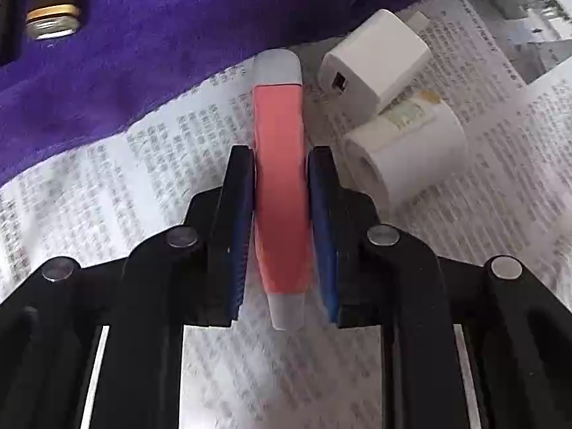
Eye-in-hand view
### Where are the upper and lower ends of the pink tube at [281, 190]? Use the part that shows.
[277, 49] and [285, 330]

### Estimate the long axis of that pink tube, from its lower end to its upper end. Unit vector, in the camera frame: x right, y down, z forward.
x=-0.03, y=-1.00, z=0.04

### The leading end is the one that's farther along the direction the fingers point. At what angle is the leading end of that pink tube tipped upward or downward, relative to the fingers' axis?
Up by 50°.

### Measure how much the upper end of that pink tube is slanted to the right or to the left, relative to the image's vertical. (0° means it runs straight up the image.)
Left by 2°.

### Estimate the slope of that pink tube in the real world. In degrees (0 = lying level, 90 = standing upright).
5°.

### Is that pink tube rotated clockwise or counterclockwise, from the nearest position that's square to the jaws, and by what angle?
CCW by 2°.

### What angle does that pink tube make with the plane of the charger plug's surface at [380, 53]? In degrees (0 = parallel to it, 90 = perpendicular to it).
4°.

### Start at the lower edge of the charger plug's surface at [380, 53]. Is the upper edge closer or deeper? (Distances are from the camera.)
Deeper.

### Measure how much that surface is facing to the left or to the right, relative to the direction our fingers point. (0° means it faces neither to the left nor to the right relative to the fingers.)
Right by 2°.

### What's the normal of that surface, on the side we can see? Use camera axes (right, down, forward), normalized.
x=0.05, y=-0.11, z=-0.99

